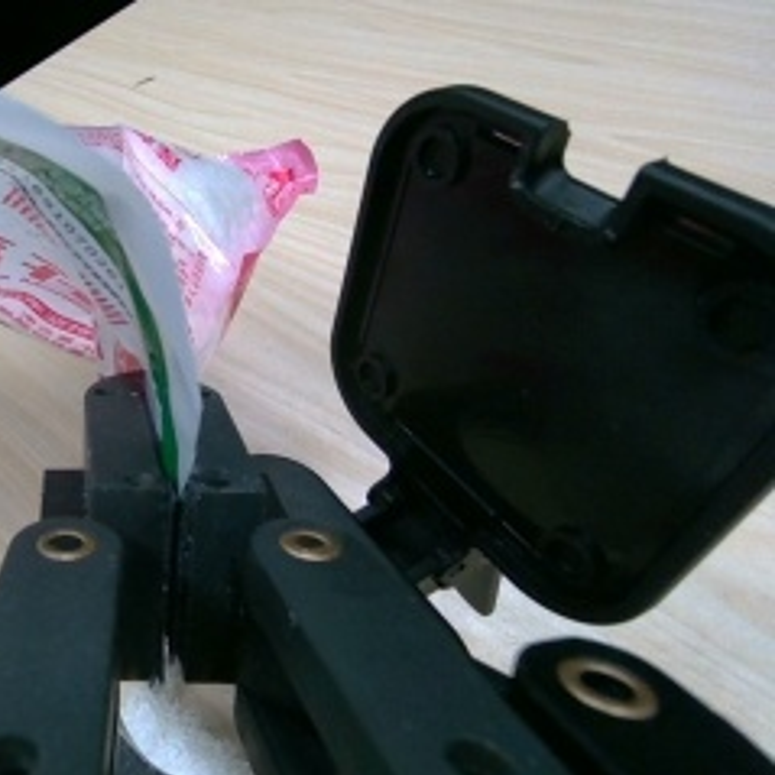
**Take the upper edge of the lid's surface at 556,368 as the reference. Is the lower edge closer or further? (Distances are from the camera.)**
further

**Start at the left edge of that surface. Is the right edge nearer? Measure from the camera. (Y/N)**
Y

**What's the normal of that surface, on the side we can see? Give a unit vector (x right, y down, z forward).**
x=-0.76, y=0.33, z=-0.56

